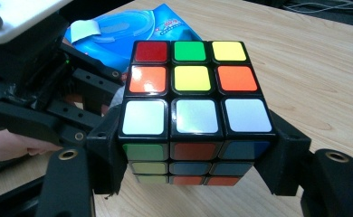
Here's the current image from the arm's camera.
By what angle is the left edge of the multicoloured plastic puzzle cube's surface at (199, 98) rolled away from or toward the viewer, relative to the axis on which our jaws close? 0 degrees
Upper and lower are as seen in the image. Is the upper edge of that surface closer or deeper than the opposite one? deeper
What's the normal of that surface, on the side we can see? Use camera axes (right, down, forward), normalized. [0.04, -0.52, -0.86]
